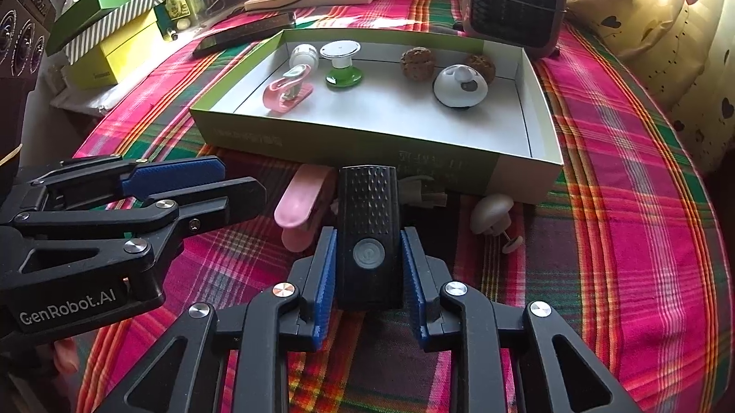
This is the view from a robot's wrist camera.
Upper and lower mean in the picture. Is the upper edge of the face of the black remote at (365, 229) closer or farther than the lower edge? farther
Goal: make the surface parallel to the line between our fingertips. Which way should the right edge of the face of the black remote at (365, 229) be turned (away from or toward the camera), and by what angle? turn it away from the camera by 3°
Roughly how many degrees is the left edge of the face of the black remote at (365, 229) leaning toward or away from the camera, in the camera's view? away by 3°
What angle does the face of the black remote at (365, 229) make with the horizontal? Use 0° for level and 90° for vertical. 11°
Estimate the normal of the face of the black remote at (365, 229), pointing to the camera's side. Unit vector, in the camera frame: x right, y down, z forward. (-0.04, -0.38, -0.92)
